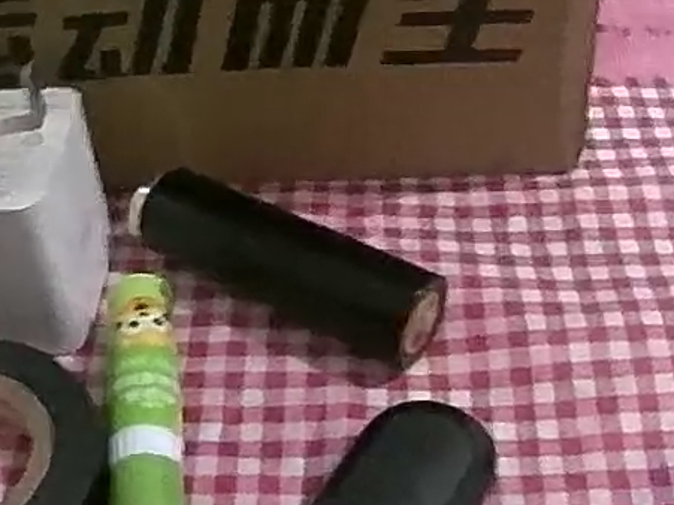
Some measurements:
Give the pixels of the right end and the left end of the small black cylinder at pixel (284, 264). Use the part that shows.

(433, 335) and (136, 193)

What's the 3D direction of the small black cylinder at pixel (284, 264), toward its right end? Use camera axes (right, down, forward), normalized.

(0.83, 0.38, -0.41)

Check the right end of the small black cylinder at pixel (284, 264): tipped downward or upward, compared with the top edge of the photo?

down

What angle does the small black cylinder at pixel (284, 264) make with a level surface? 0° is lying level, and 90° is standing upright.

1 degree

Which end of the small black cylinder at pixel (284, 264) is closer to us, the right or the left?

right

